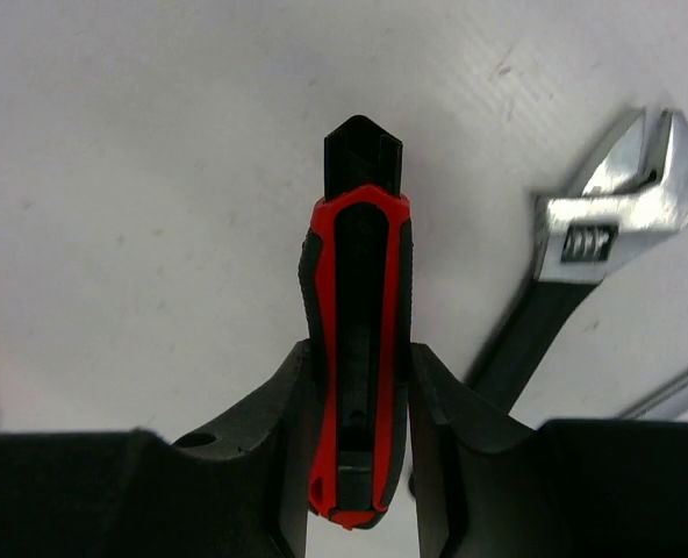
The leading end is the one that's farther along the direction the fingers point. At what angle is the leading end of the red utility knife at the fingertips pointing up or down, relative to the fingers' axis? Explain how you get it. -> Ends: upper (355,116); lower (365,528)
Axis, lower to upper (right, down, forward): (-0.03, -0.94, -0.33)
Fingers: (0.03, -0.74, 0.67)
Result: 62° up
